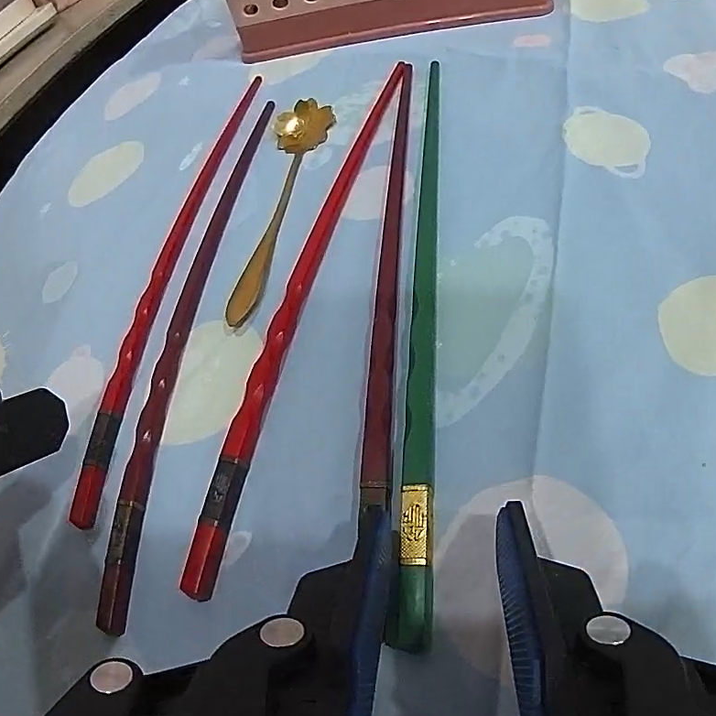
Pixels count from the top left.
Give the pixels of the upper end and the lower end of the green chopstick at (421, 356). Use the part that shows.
(434, 61) and (412, 652)

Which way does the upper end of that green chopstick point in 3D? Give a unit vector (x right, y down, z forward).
[0.09, -0.84, 0.53]

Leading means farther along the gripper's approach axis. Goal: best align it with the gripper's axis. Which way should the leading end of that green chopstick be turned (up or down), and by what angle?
Turn it 45° down.

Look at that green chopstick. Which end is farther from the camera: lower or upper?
The upper end.

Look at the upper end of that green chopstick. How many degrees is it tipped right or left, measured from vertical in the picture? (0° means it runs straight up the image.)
2° right.

